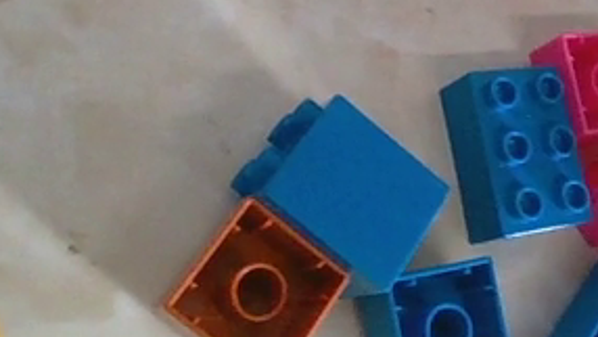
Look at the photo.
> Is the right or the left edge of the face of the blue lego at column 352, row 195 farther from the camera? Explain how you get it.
Normal (right, down, forward): x=0.27, y=-0.18, z=-0.95
Result: right
